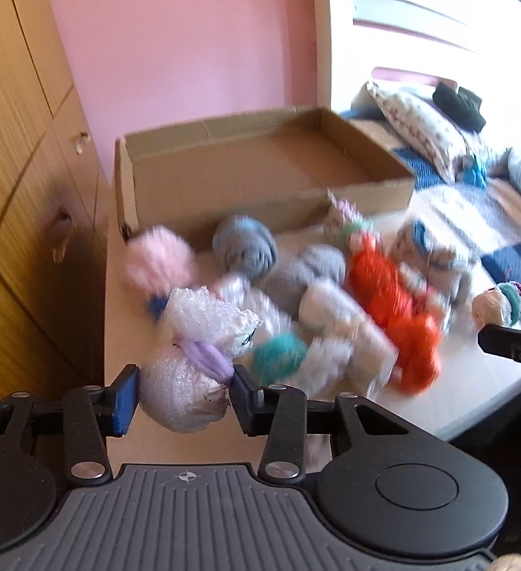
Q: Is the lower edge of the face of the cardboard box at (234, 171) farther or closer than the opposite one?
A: Closer.
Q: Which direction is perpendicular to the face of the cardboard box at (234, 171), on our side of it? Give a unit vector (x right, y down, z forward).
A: x=0.01, y=-0.63, z=-0.78
